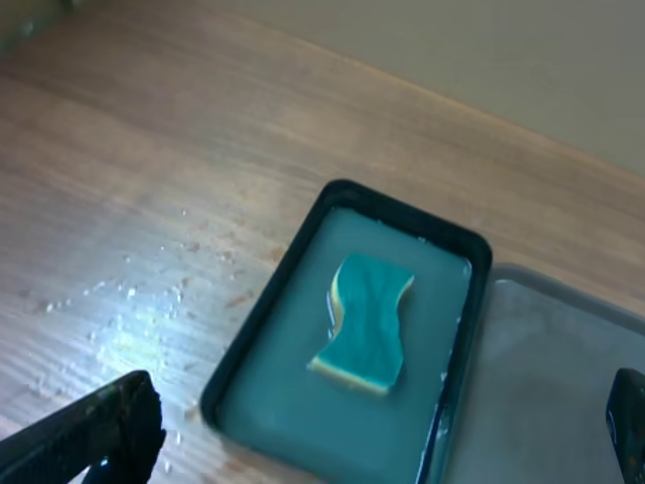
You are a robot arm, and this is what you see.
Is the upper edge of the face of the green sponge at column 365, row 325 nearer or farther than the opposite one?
Farther.
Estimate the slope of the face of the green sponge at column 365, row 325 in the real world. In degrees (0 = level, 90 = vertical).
1°.
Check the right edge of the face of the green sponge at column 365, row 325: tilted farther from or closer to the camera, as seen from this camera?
Farther from the camera.
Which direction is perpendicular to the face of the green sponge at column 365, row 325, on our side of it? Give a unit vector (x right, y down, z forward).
(0.10, -0.54, -0.84)
